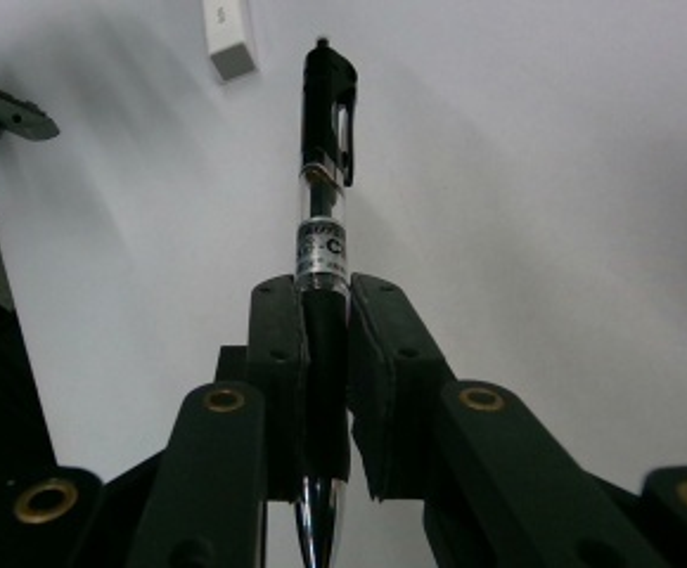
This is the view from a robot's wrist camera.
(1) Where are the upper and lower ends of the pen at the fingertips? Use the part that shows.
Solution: (327, 38) and (322, 567)
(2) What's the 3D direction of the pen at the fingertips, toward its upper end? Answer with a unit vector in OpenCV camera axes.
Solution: x=-0.01, y=-0.89, z=0.46
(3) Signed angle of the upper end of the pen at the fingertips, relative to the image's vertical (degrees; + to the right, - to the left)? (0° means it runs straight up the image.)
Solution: 1
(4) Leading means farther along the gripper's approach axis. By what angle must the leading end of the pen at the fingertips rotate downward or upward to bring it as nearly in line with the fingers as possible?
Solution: Turn it down by 45°.
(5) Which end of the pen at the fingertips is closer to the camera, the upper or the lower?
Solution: Lower.
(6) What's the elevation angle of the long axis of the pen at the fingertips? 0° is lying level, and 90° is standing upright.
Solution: 4°.
